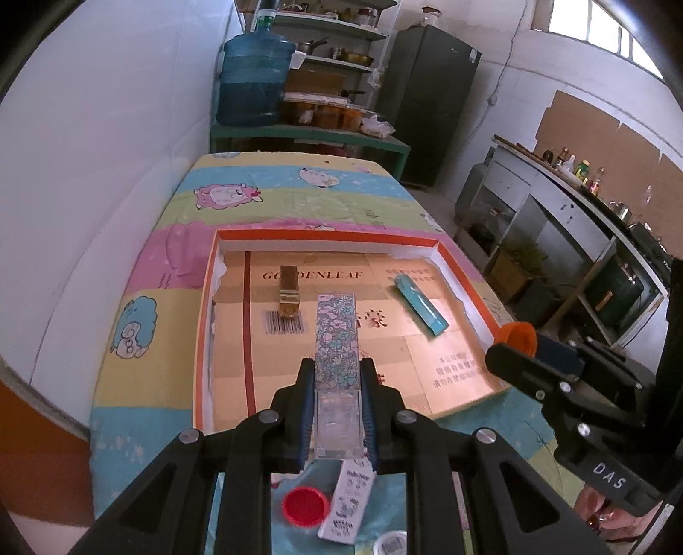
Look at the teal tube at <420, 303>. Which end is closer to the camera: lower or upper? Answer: The lower end.
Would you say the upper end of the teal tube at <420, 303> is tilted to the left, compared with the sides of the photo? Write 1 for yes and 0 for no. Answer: 1
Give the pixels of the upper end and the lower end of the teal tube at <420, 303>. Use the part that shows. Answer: <397, 275> and <442, 332>
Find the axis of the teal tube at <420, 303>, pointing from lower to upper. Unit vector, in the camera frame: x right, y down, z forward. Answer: x=-0.48, y=-0.69, z=0.53
